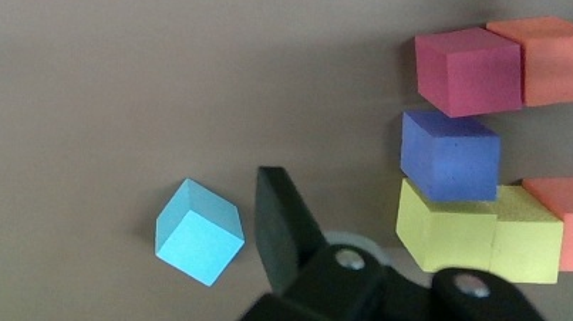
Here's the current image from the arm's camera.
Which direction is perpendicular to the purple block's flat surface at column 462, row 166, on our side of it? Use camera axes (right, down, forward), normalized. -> (0.20, 0.45, -0.87)
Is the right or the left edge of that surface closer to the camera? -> left
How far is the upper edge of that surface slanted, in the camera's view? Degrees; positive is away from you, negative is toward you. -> -29
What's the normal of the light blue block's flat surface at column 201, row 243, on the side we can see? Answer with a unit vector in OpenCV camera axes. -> (0.21, 0.47, -0.86)
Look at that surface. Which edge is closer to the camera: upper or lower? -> upper
